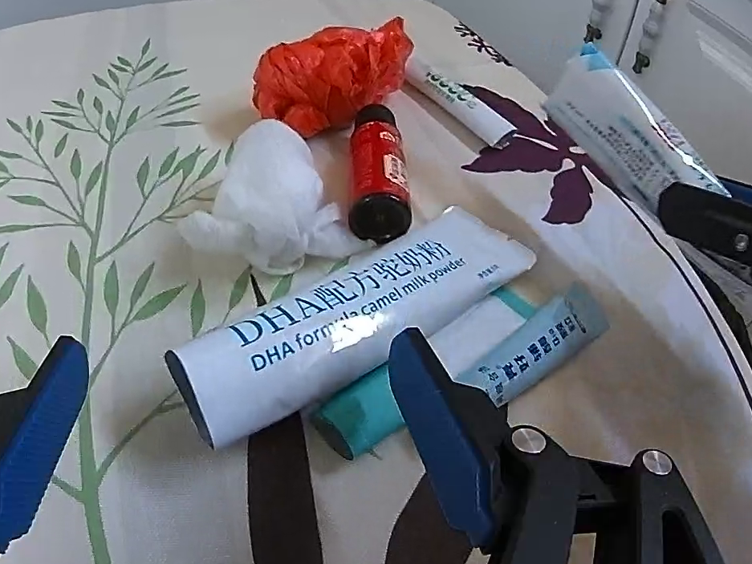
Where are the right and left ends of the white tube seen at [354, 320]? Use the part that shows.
[511, 216] and [189, 411]
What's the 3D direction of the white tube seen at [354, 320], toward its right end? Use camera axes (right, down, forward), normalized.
(0.66, -0.37, 0.65)
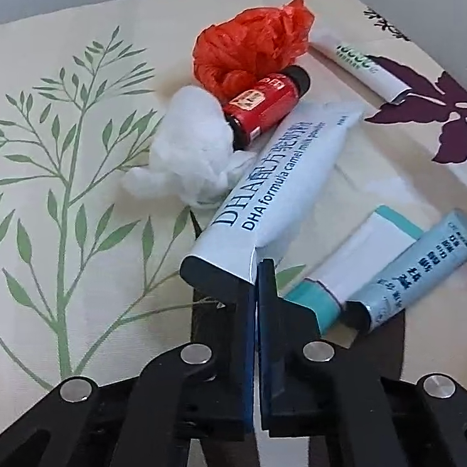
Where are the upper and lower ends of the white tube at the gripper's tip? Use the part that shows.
[346, 95] and [199, 292]
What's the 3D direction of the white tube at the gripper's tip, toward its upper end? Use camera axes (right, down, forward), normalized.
(0.51, -0.66, 0.55)
